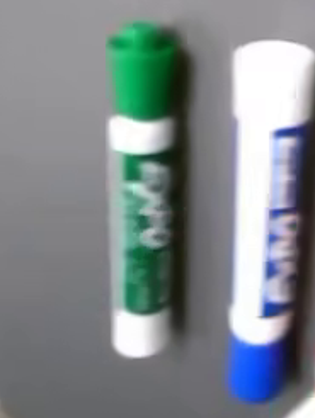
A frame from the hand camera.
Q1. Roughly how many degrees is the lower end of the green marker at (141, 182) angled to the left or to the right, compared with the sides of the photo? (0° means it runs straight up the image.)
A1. 0°

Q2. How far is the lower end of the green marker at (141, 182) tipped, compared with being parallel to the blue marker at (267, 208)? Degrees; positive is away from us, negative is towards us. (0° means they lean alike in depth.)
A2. -1

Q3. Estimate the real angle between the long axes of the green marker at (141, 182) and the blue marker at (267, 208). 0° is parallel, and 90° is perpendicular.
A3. 2°

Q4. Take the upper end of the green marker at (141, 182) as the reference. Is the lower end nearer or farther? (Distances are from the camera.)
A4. Farther

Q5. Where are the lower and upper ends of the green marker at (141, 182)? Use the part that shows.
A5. (142, 356) and (139, 23)

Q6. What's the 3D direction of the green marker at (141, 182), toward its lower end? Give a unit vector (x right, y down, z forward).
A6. (0.03, 0.84, 0.54)

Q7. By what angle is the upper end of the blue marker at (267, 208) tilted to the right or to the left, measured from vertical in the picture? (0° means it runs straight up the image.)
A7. 3° right

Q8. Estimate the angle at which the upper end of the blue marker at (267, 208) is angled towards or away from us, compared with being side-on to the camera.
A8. 37° towards

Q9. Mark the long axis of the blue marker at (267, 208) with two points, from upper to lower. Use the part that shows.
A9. (277, 41) and (256, 401)

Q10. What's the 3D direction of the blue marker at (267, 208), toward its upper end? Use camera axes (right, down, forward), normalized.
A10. (-0.05, -0.83, -0.56)

